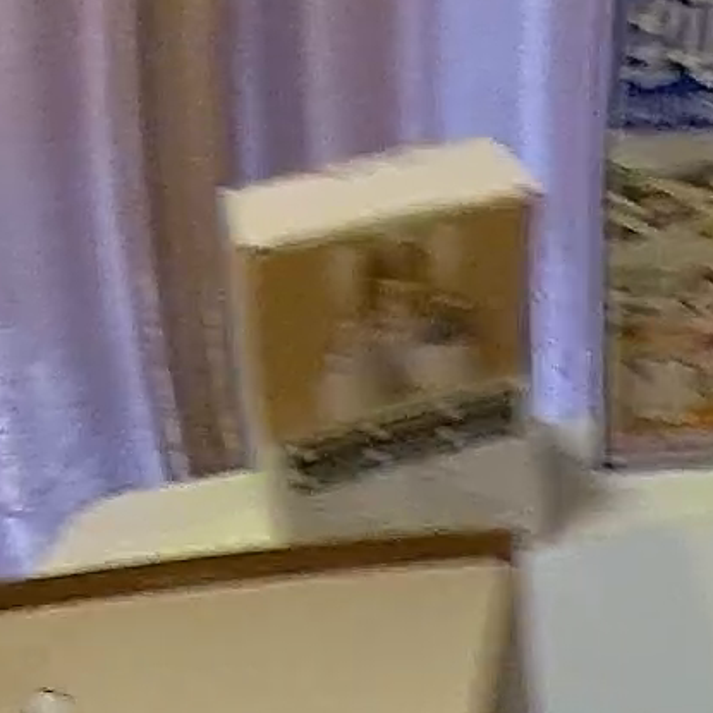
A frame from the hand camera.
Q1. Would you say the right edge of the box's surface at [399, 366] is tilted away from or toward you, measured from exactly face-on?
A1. away

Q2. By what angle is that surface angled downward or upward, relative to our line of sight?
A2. down by 20°

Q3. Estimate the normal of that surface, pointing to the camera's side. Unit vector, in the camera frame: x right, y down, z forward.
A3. x=0.18, y=0.32, z=-0.93

